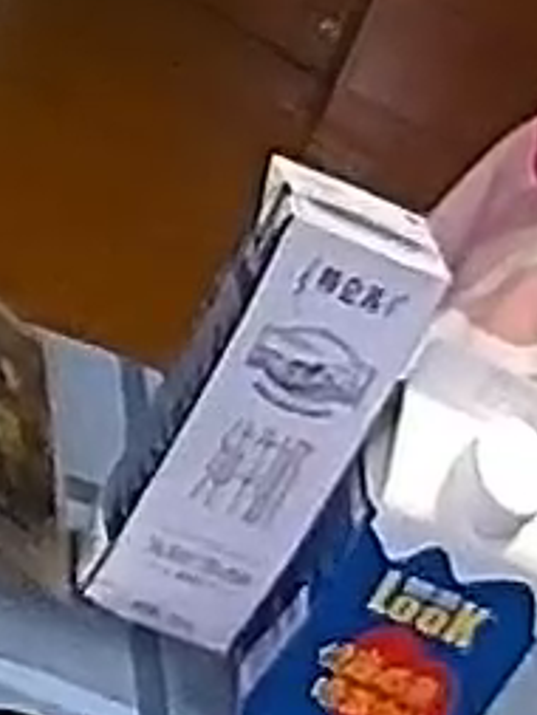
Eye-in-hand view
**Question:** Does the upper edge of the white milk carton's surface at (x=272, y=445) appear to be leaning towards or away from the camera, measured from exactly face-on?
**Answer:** Towards the camera

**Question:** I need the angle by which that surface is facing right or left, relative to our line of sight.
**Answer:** Right by 8°

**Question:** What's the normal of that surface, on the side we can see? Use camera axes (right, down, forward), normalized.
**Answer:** x=0.13, y=0.46, z=-0.88

